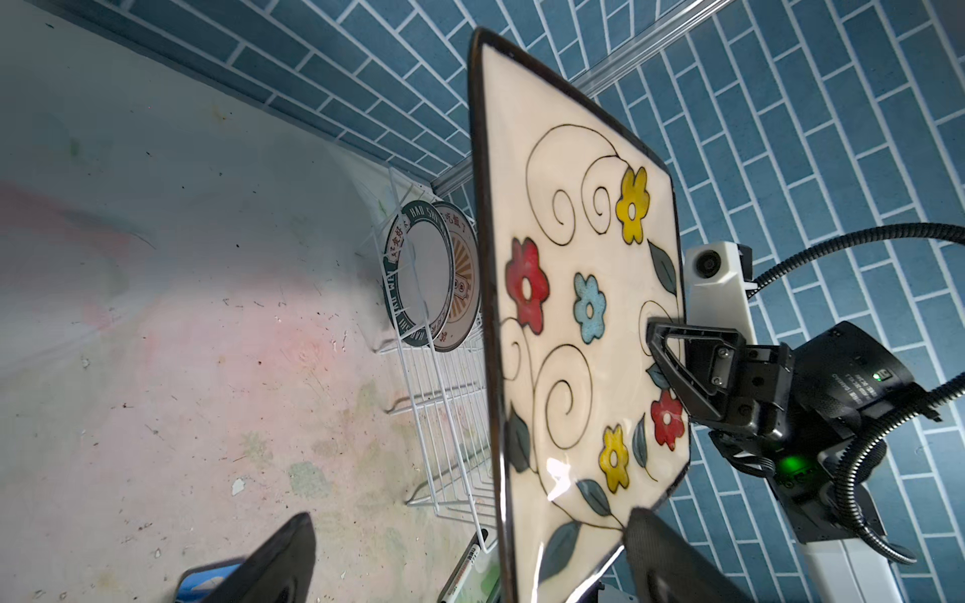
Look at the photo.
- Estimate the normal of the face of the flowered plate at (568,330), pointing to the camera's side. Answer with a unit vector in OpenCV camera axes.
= (0.73, -0.09, -0.68)
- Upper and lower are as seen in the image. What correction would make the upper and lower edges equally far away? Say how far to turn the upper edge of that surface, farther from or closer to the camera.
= turn it closer to the camera by 5 deg
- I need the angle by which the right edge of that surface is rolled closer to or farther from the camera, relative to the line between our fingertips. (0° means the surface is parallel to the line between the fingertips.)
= farther by 44 deg
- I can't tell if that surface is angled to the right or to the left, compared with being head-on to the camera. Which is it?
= right
